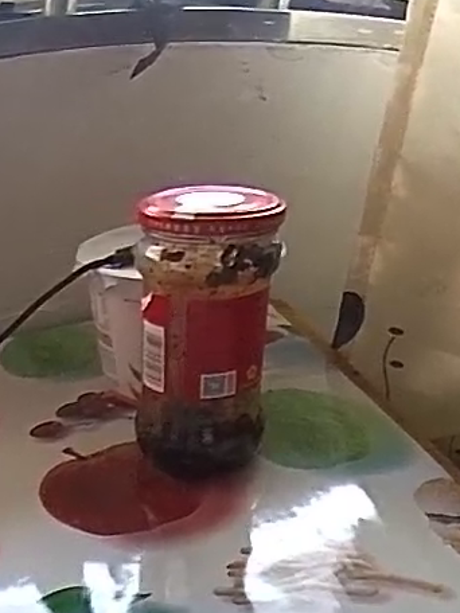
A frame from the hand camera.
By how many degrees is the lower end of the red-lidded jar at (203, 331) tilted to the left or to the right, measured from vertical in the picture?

to the left by 3 degrees

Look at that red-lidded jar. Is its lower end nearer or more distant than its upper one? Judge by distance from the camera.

more distant

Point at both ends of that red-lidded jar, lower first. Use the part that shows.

(197, 479) and (215, 184)

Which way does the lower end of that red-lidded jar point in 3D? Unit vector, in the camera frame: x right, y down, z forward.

(-0.05, 0.94, 0.34)

